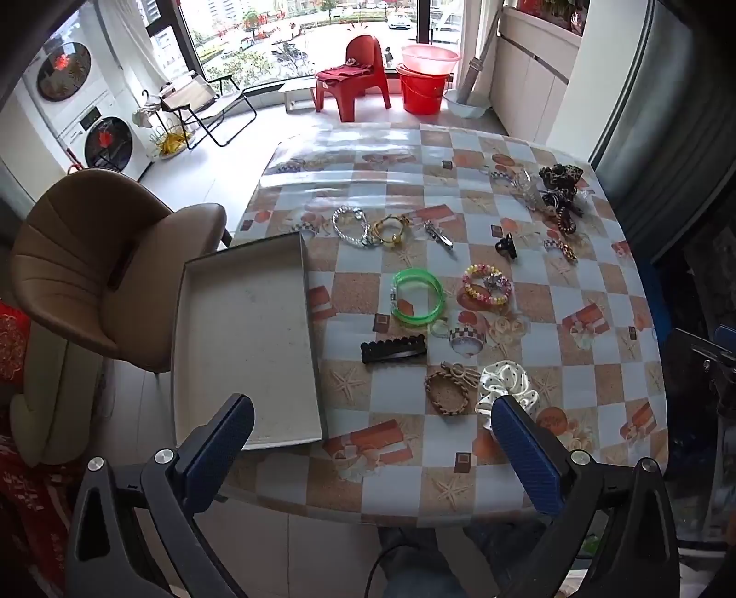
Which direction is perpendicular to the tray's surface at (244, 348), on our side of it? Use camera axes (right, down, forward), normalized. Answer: x=-0.05, y=-0.43, z=-0.90
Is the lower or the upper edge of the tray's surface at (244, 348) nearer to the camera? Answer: Lower.
